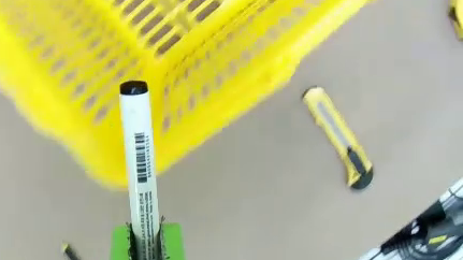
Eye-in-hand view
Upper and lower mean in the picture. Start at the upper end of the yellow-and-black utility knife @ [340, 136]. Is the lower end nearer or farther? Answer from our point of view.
Farther
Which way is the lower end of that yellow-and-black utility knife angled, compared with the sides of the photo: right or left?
Right
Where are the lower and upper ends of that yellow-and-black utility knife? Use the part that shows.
[368, 185] and [309, 88]
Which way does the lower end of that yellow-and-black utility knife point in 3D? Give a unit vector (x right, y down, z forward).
x=0.59, y=0.76, z=0.26
